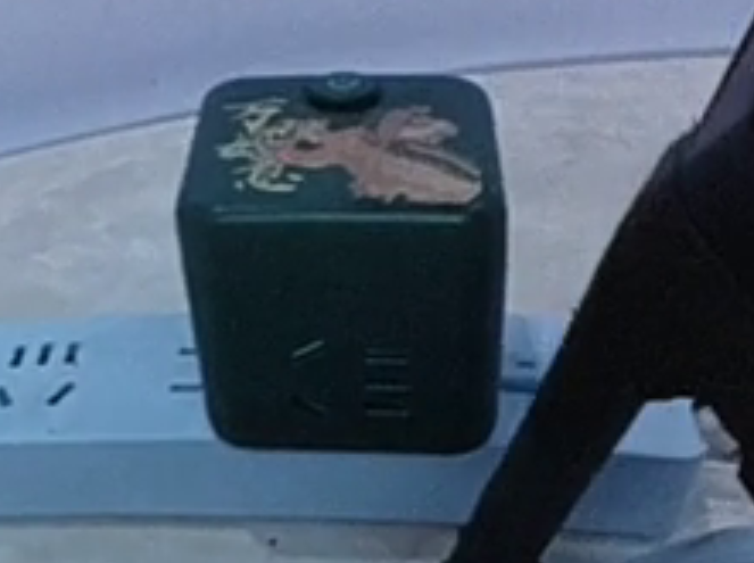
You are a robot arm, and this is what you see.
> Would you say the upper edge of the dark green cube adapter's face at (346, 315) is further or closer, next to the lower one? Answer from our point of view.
closer
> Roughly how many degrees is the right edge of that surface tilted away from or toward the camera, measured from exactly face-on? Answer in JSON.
{"direction": "toward", "degrees": 2}
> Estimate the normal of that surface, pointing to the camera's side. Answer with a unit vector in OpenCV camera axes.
(0.00, 0.59, -0.81)
